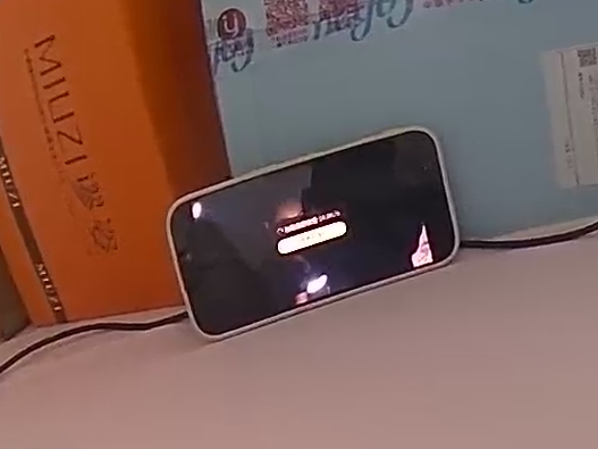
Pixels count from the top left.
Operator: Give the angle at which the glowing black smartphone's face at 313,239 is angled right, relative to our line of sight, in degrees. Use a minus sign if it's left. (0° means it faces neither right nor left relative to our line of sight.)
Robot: -3
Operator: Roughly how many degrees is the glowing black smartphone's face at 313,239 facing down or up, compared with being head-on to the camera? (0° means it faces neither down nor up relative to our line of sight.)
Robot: Down by 5 degrees
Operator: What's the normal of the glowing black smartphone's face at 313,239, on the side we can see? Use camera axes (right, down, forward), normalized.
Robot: x=-0.07, y=0.07, z=-1.00
